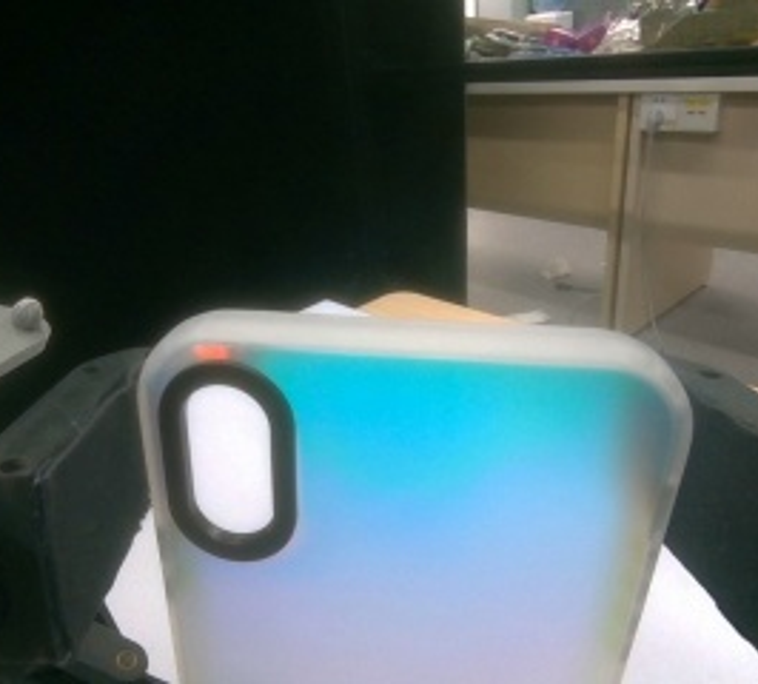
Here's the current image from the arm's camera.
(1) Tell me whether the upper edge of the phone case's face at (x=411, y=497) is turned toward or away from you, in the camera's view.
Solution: toward
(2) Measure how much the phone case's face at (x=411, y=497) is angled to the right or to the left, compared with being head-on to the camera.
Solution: 4° right
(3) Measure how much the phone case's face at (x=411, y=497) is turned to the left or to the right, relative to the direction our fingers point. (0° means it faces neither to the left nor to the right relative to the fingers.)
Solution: 4° left
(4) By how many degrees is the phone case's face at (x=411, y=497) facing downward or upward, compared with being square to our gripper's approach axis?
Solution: 3° down
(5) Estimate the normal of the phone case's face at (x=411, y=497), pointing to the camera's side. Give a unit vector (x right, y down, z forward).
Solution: [0.01, 0.35, -0.94]
